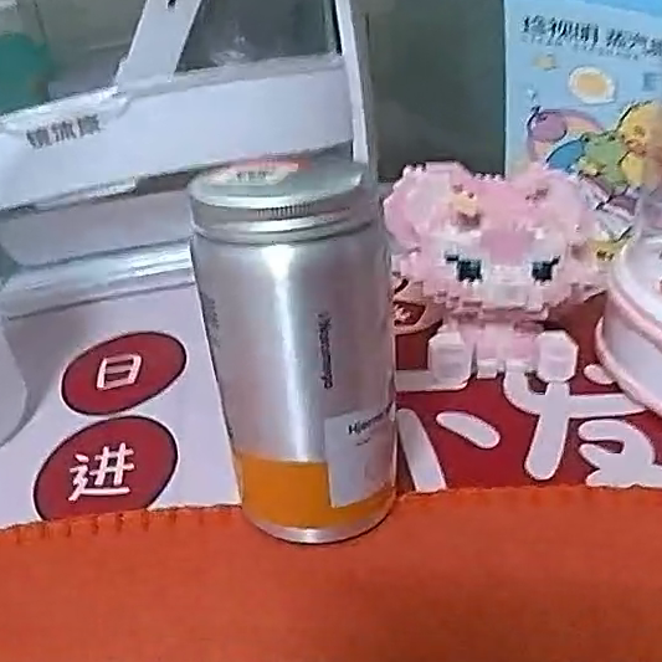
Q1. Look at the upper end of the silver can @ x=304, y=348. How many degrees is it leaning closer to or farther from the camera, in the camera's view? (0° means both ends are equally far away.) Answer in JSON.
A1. {"direction": "closer", "degrees": 26}

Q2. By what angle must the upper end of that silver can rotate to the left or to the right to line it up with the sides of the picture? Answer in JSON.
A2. {"turn": "right", "degrees": 6}

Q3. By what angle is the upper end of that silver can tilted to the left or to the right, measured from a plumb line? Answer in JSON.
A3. {"direction": "right", "degrees": 1}

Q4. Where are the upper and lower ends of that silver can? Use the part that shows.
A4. x=282, y=157 and x=320, y=542

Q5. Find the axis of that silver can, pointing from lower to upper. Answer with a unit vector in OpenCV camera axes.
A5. [-0.06, -0.92, -0.39]

